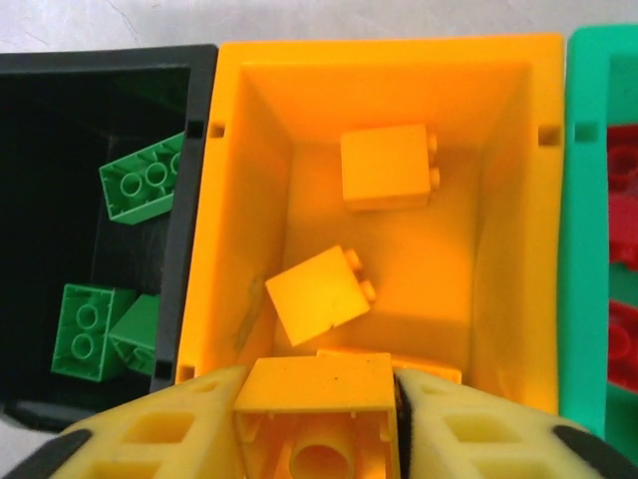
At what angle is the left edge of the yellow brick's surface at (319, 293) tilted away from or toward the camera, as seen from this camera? Away by 10°.
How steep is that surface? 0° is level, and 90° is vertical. 2°.
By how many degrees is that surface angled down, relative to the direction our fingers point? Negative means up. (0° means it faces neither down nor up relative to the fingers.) -32
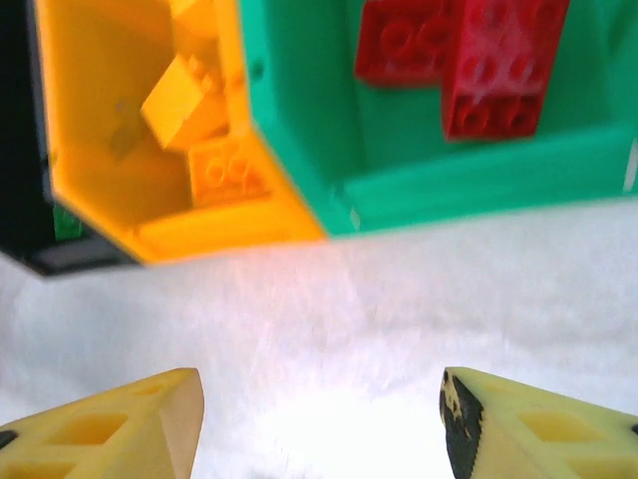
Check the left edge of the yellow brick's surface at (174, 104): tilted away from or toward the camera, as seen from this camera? Away.
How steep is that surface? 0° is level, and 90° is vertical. 2°.
